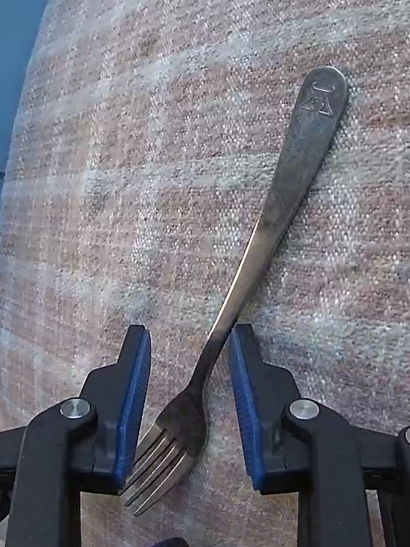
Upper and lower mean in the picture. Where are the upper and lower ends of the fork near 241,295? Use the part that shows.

330,66 and 133,514

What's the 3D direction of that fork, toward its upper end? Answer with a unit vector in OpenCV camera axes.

x=0.36, y=-0.89, z=-0.26

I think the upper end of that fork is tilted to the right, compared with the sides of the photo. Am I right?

Yes.

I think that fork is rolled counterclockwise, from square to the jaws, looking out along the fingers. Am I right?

No.

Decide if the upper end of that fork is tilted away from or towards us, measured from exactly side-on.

Towards.

